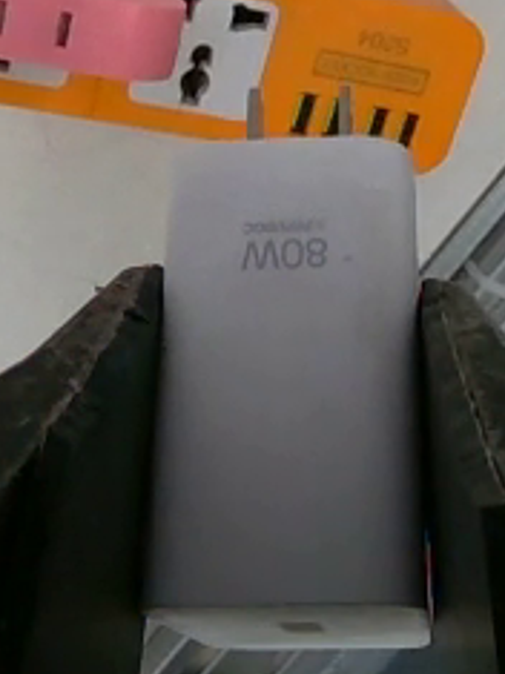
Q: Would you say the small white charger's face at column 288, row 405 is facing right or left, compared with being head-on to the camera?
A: left
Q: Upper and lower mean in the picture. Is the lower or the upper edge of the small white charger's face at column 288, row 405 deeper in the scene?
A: the upper edge
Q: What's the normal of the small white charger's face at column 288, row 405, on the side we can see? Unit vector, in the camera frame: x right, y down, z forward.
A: (-0.17, -0.29, -0.94)
